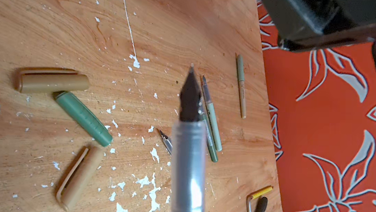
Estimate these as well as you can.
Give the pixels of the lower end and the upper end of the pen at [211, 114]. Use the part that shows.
[219, 151] and [202, 75]
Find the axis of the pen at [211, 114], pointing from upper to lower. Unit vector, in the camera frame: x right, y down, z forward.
x=0.26, y=0.96, z=-0.08
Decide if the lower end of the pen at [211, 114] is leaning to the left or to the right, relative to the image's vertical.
Right
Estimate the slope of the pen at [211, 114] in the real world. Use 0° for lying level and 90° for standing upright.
2°
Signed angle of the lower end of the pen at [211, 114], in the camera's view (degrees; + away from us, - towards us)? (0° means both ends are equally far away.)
-1
